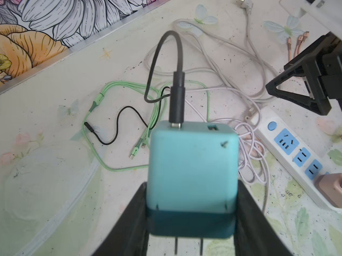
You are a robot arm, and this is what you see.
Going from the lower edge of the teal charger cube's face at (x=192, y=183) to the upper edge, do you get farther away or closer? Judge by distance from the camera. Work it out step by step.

Normal (right, down, forward): x=-0.12, y=0.19, z=-0.97
Result: Closer.

